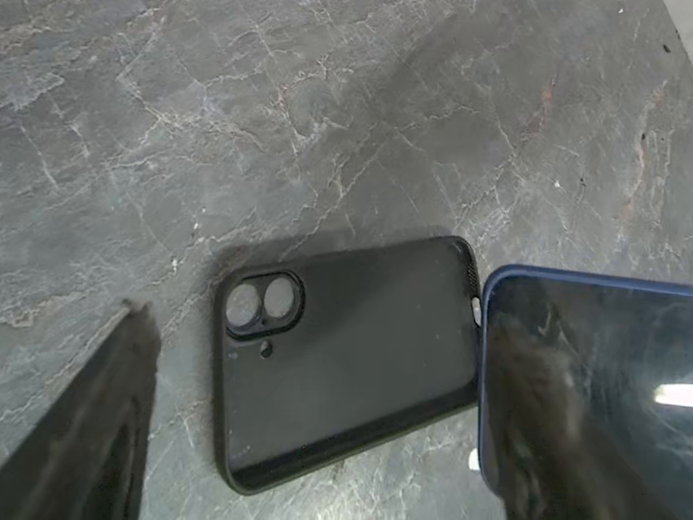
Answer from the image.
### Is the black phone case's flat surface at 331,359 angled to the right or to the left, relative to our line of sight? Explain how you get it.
Normal (right, down, forward): x=0.57, y=-0.02, z=-0.82
Result: to the right

